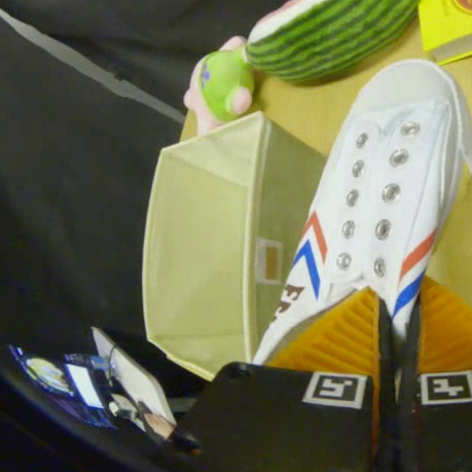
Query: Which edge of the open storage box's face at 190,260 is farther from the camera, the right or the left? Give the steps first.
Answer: Normal (right, down, forward): [0.53, -0.03, -0.85]
Result: The right edge.
